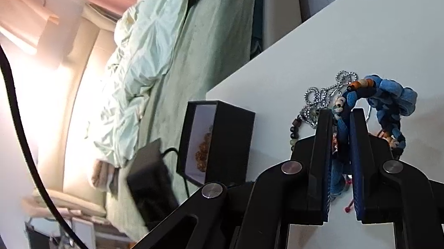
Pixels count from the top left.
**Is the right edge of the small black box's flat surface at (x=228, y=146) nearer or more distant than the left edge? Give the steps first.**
Normal (right, down, forward): x=0.48, y=0.03, z=-0.88
Result: more distant

